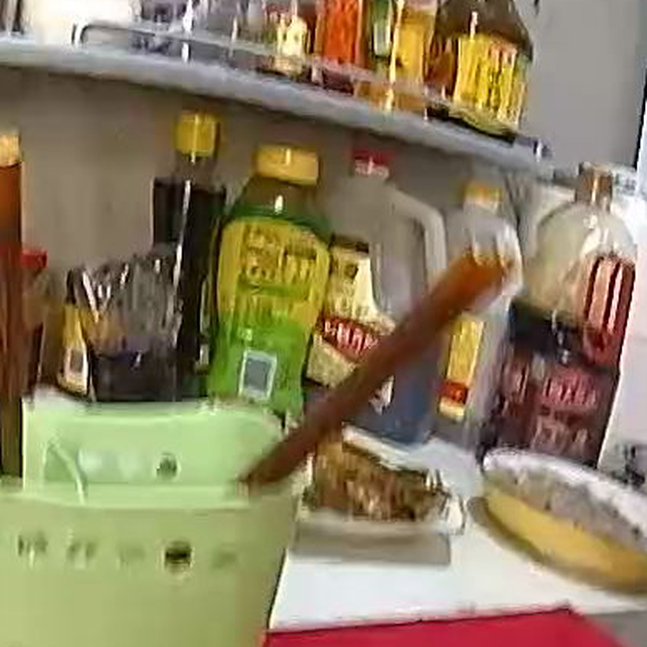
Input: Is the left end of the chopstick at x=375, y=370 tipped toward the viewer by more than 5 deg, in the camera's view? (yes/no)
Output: No.
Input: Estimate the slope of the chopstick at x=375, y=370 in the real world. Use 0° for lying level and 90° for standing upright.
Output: 55 deg.
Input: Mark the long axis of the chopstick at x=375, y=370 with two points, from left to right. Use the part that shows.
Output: x=249, y=492 and x=499, y=248
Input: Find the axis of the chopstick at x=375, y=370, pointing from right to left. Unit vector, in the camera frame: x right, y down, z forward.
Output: x=-0.60, y=0.64, z=0.48
